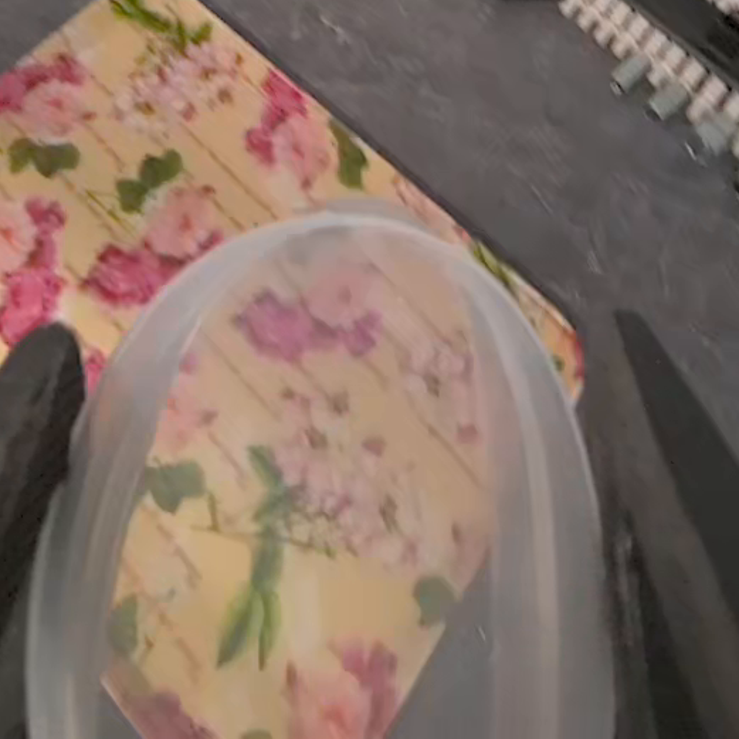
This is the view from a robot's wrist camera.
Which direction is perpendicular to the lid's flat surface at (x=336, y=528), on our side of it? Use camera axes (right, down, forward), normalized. x=0.00, y=-0.17, z=-0.99
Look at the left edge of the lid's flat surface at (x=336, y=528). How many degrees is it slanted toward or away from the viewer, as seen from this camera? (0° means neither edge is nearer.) 1° away from the viewer
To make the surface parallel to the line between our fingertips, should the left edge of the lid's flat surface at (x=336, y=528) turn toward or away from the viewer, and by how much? Turn it 2° toward the viewer
